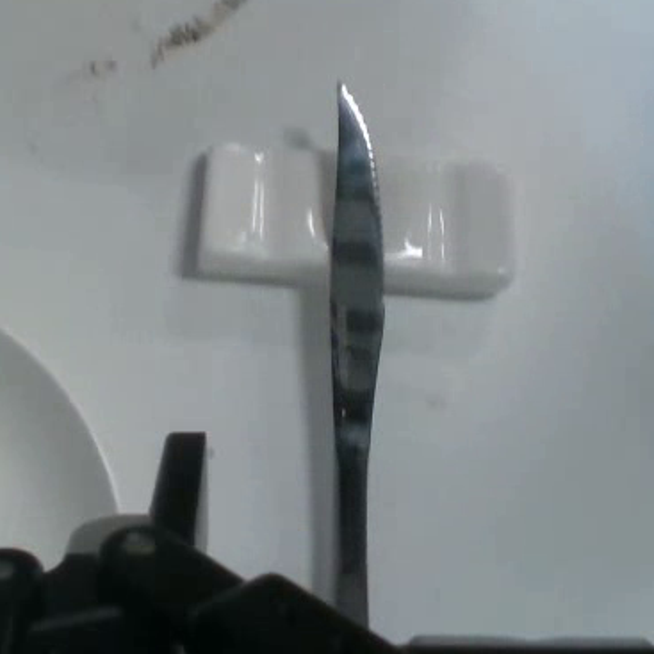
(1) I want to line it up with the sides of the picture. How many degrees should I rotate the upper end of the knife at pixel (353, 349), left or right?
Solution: 0 degrees
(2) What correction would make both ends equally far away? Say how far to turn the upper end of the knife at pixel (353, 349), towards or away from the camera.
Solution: 0 degrees
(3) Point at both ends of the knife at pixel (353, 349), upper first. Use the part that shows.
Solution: (356, 84) and (352, 624)
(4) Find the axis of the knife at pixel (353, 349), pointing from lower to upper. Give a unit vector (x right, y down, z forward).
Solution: [0.01, -1.00, 0.03]
